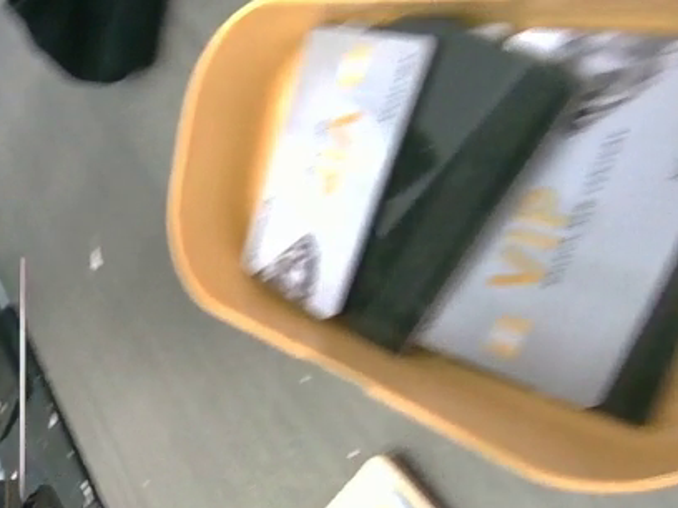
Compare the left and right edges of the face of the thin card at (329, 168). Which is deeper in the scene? Left
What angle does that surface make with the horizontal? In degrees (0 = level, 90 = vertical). 1 deg
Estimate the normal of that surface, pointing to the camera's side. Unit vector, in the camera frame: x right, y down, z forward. (-0.66, -0.01, -0.75)
